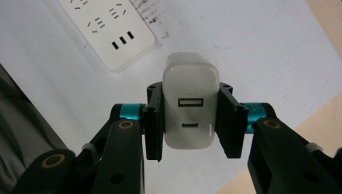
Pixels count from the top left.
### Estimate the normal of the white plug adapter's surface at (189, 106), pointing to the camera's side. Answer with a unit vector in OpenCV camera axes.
x=-0.02, y=0.30, z=-0.95

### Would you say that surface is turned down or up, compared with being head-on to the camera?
down

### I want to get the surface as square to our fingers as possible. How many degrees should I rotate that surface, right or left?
turn it 1° right

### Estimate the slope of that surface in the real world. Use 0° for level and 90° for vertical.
19°

